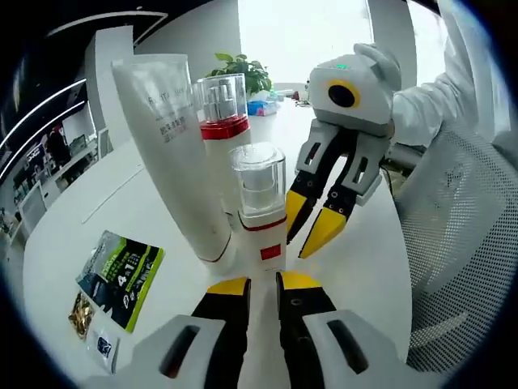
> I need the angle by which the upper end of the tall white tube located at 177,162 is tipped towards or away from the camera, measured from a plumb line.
4° away
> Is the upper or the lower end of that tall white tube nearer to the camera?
upper
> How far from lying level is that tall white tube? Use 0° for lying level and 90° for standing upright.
86°
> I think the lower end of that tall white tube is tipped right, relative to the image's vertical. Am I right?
yes
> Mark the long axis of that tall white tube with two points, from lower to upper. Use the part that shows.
227,273 and 152,46
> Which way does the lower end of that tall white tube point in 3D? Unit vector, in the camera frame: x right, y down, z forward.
(0.12, 0.81, 0.57)
